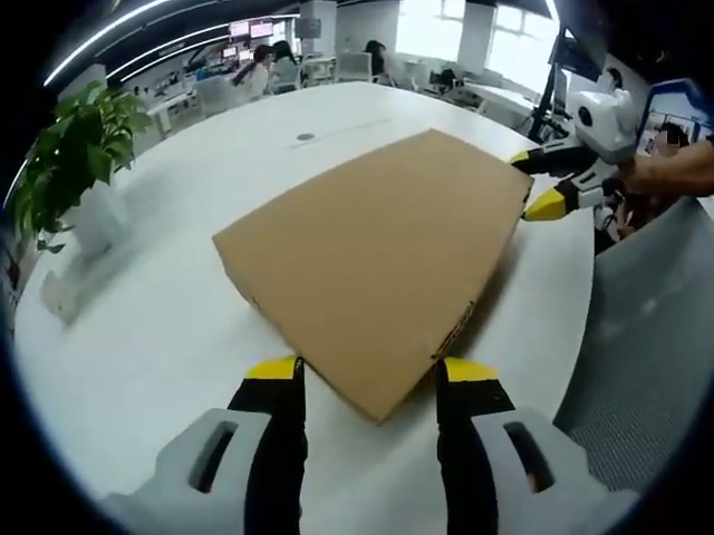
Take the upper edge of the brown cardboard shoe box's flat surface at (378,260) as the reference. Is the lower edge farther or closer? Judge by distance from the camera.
Closer.
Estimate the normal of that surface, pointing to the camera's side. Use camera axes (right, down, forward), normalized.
x=0.03, y=-0.57, z=-0.82
